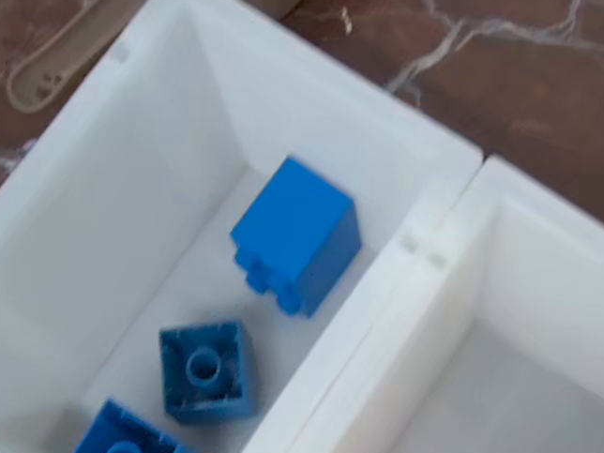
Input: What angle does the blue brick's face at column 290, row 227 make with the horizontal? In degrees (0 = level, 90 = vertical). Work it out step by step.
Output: Normal (right, down, forward): (-0.19, -0.52, -0.83)
Up: (-0.17, -0.52, -0.84)
Result: 1 deg
